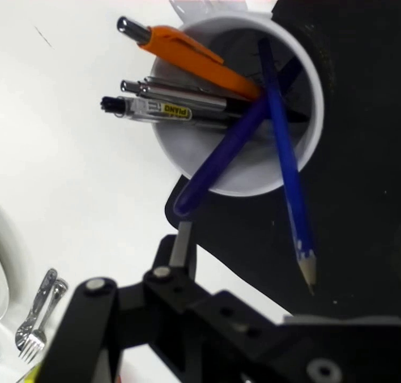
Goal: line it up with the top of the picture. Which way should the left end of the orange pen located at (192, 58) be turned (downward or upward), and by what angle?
turn it down by 28°
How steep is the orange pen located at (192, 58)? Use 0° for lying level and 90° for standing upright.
56°
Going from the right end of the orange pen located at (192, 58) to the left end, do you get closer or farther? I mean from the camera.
closer
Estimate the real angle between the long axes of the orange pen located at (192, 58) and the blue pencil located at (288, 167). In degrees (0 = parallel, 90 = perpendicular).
72°
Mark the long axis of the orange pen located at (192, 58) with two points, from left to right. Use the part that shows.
(118, 20) and (260, 94)
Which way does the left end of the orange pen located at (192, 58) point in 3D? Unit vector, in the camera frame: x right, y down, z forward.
(-0.68, -0.10, -0.72)
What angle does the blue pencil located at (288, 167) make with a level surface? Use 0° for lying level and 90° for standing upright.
52°
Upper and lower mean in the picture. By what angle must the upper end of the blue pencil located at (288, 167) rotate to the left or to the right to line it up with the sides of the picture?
turn it right by 11°
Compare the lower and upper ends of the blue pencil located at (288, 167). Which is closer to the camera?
lower
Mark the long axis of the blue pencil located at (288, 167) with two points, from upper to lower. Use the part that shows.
(263, 38) and (313, 293)
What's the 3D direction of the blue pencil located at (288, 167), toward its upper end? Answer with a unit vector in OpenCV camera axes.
(-0.02, -0.82, 0.57)
